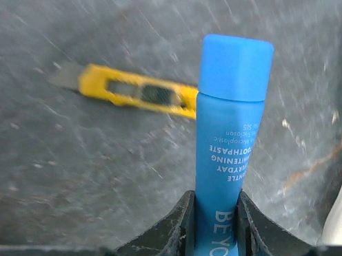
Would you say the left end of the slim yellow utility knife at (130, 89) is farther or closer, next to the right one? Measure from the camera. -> farther
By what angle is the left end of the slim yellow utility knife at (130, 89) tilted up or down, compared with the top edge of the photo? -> up by 13°
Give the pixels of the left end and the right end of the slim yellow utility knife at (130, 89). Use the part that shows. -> (49, 71) and (198, 105)
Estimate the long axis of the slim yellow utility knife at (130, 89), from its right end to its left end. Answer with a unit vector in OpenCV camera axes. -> x=-0.97, y=-0.21, z=0.09
